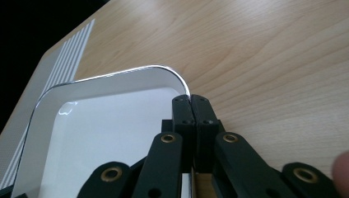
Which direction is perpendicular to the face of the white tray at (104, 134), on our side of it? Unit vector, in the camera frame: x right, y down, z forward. [-0.28, -0.38, -0.88]
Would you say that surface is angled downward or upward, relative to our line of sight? Upward.
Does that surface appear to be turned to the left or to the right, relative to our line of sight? To the left.
